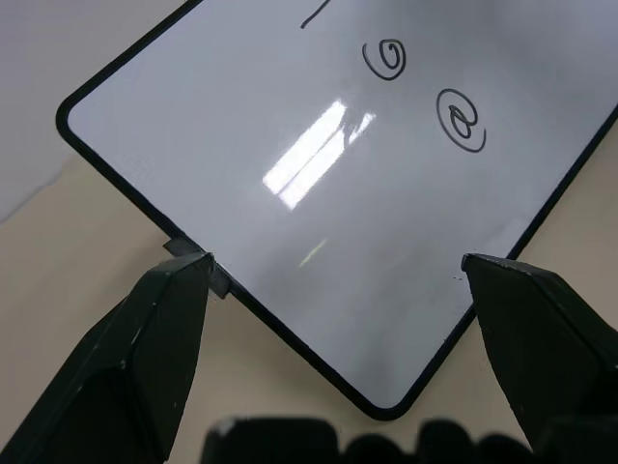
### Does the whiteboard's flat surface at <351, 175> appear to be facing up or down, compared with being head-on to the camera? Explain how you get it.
Normal (right, down, forward): [0.12, -0.21, -0.97]
Result: up

